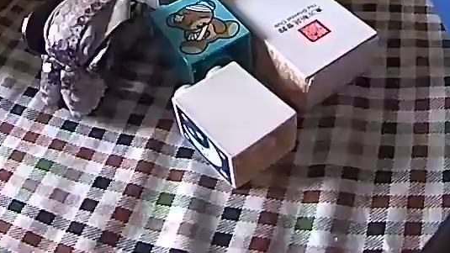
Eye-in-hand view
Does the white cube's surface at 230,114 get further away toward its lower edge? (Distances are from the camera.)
No
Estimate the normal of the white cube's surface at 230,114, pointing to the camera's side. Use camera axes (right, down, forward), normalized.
(-0.07, -0.50, -0.86)
